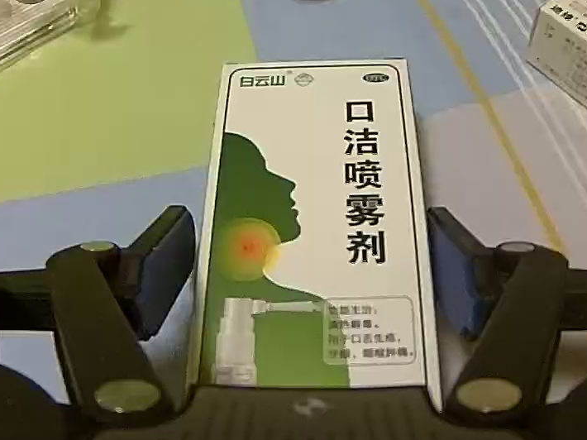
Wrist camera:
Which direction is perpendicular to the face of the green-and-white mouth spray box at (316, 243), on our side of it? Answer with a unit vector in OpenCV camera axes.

[-0.06, -0.47, -0.88]

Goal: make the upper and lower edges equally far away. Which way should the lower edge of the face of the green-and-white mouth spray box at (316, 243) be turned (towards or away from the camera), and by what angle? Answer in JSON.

{"turn": "away", "degrees": 26}

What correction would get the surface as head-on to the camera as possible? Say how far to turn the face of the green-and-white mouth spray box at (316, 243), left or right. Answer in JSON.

{"turn": "right", "degrees": 2}

